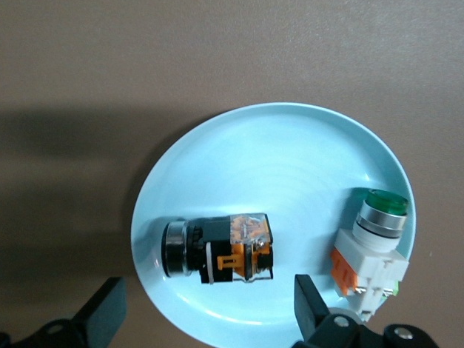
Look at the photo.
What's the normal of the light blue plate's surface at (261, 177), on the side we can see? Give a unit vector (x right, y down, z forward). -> x=0.06, y=0.31, z=-0.95
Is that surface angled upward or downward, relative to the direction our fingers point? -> down
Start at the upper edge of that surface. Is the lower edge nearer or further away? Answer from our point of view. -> further away
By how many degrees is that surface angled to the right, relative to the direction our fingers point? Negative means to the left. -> 3
